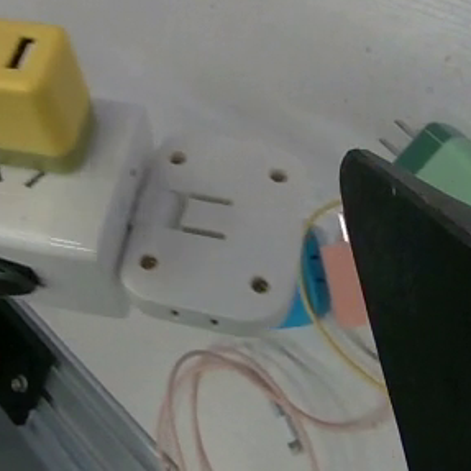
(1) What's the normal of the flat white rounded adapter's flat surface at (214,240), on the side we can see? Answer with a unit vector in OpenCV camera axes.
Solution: [-0.03, -0.40, -0.92]
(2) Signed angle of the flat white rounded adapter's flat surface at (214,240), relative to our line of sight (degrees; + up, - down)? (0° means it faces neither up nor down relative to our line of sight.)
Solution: 23
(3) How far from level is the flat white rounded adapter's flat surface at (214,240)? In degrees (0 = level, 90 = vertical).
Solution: 44°
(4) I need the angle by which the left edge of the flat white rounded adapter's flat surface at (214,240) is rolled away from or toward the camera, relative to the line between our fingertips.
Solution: Away by 7°
